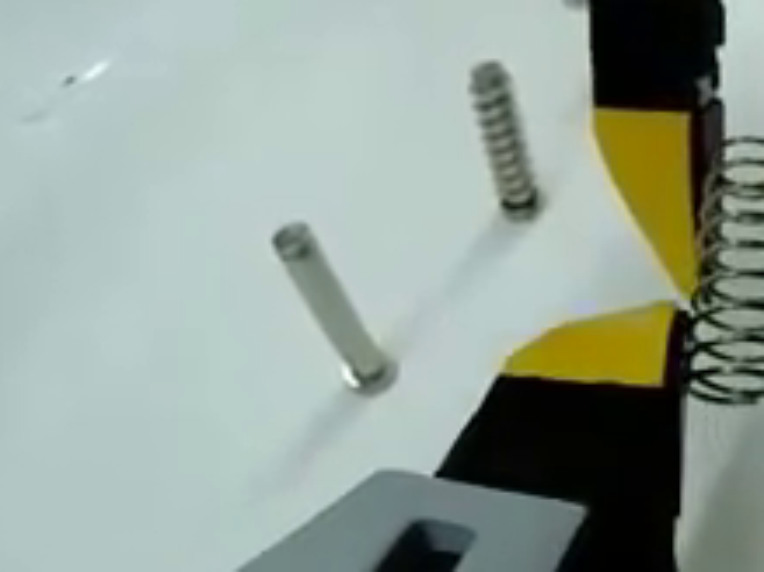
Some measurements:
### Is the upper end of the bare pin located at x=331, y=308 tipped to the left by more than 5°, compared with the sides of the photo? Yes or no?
Yes

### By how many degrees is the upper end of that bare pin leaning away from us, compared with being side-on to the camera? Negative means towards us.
-42

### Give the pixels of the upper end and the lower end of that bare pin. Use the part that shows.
x=286, y=223 and x=382, y=390

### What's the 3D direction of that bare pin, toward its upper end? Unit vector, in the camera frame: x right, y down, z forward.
(-0.32, -0.68, -0.66)

